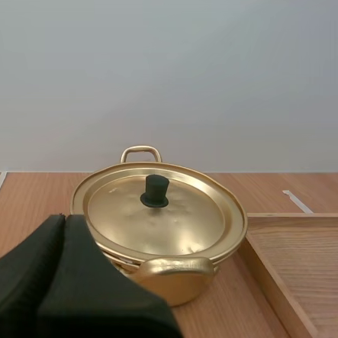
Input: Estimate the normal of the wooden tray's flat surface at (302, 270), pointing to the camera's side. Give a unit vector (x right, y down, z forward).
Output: [0.09, -0.88, -0.46]
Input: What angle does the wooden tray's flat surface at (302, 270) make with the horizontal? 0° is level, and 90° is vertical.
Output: 1°
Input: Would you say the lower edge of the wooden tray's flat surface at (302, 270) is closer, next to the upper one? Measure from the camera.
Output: yes
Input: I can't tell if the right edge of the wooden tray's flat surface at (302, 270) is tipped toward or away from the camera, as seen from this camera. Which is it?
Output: away
